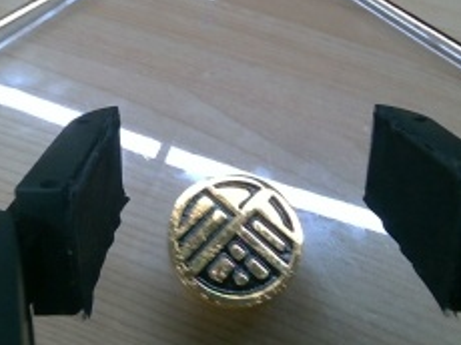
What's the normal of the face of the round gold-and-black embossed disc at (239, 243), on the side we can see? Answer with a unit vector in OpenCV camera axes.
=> (0.03, -0.32, -0.95)
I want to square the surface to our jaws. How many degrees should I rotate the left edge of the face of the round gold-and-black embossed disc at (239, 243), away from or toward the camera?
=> Turn it 1 degree toward the camera.
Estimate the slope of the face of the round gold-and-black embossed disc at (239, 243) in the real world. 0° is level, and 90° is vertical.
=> 6 degrees.
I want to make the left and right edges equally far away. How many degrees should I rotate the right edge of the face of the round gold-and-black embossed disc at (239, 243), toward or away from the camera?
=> Turn it 3 degrees toward the camera.
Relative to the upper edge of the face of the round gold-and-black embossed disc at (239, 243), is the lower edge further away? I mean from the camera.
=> No.
